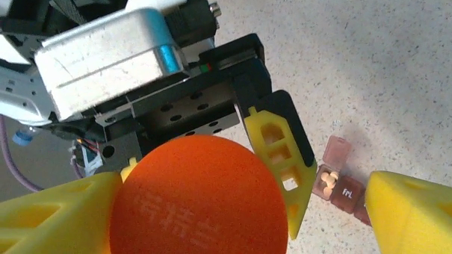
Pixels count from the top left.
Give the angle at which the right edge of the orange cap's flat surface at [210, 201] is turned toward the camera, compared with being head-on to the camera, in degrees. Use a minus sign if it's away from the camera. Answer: 2
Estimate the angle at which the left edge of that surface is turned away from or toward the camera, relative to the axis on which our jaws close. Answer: Toward by 4 deg
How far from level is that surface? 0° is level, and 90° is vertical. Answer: 26 deg
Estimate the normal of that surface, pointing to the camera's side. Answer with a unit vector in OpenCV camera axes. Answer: [0.01, -0.22, -0.98]
